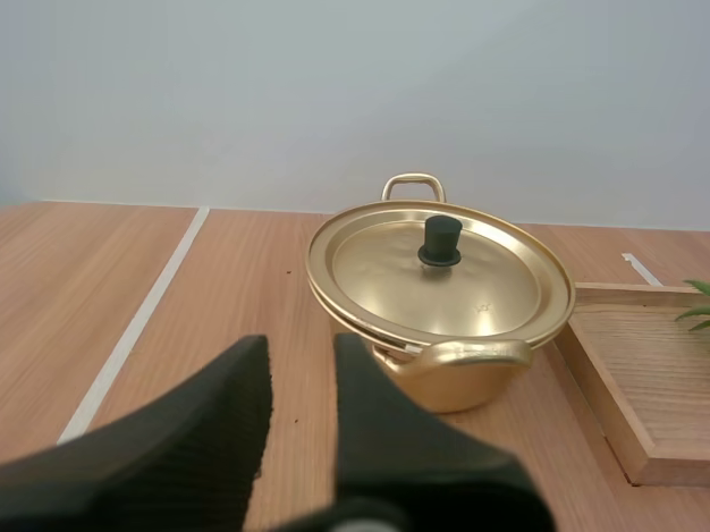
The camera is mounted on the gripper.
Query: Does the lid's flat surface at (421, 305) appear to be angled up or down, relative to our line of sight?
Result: up
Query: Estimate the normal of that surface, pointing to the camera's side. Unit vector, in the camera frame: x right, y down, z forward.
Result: (0.07, -0.84, -0.54)
